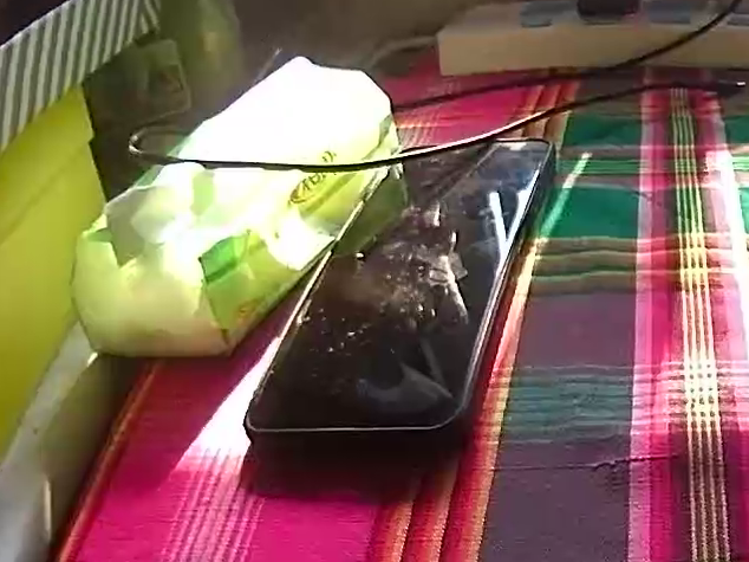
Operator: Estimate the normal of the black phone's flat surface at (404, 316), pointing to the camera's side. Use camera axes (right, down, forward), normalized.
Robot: x=-0.28, y=-0.79, z=-0.54
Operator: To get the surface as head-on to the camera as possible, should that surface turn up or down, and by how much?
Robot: Turn it 53° down.
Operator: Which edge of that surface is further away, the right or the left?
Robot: The left edge.
